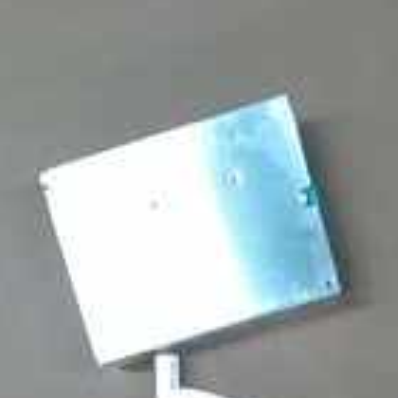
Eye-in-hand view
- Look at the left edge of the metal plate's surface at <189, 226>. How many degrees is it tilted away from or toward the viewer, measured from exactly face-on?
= 8 deg away
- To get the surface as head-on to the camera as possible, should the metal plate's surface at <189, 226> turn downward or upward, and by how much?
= Turn it 7 deg down
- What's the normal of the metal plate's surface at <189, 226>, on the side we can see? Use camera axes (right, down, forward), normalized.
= x=-0.14, y=-0.14, z=-0.98
